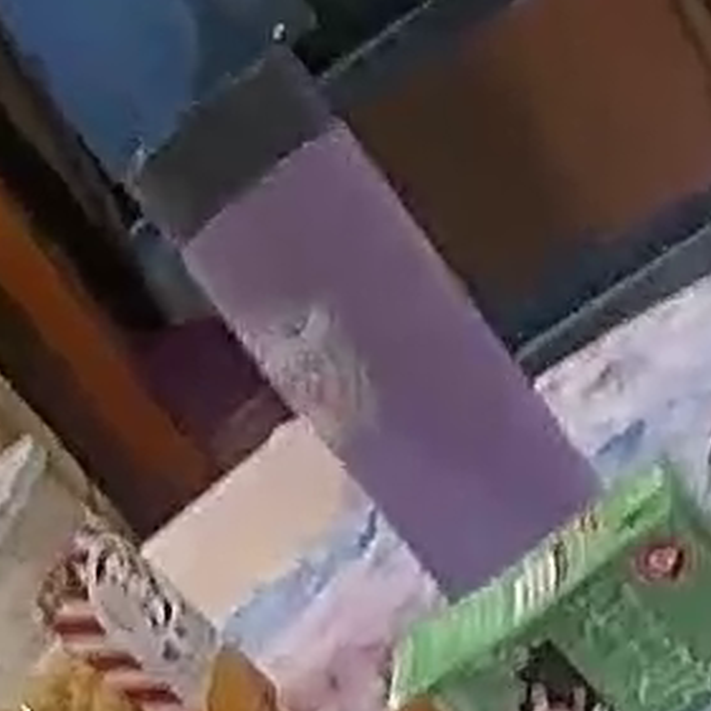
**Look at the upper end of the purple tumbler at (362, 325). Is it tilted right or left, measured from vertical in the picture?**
left

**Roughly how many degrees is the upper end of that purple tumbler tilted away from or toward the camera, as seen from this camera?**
5 degrees toward

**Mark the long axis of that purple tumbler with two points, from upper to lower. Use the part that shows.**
(199, 104) and (531, 547)

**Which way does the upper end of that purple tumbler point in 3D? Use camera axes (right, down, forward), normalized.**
(-0.61, -0.78, -0.09)

